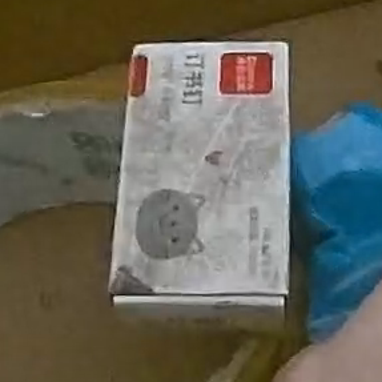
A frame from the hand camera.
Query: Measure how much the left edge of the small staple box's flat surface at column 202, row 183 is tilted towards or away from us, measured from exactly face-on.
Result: 4° away from us
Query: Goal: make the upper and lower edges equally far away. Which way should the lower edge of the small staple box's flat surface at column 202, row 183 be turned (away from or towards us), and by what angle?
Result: turn it 31° away from us
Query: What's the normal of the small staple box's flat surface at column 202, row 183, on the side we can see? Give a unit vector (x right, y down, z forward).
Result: x=-0.08, y=-0.50, z=-0.86
